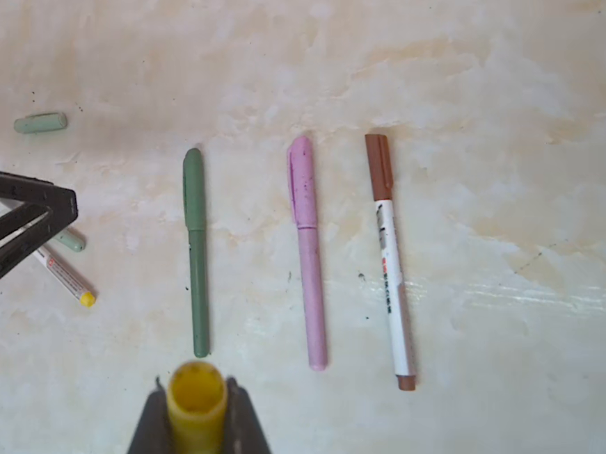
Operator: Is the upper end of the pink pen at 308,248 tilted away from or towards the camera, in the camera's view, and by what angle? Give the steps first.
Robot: Ends: upper 298,136; lower 319,370
Axis, lower to upper (right, down, forward): [-0.07, -0.99, 0.10]
Result: 3 deg away from the camera
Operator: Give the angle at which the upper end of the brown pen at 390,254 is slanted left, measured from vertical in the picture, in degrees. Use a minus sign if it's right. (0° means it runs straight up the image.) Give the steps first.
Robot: Ends: upper 375,133; lower 406,390
Result: 7
